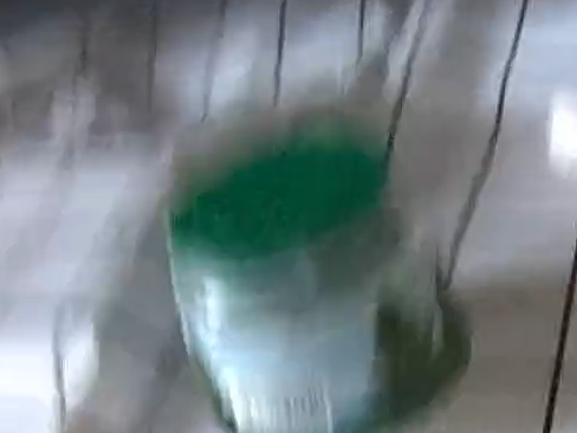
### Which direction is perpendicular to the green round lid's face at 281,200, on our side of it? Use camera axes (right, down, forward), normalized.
x=-0.31, y=-0.75, z=-0.58

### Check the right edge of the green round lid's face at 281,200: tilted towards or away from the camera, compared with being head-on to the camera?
towards

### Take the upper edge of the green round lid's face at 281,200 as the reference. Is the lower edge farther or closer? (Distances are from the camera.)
closer

